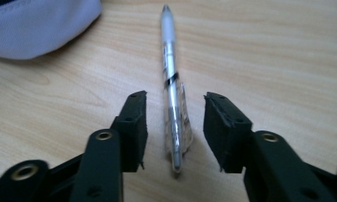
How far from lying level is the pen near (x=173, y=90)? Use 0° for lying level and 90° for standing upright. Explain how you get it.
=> Ends: upper (x=164, y=5); lower (x=182, y=172)
Axis, lower to upper (right, down, forward): [-0.08, -0.88, 0.46]
Up: [0.05, -0.49, -0.87]
Result: 2°.
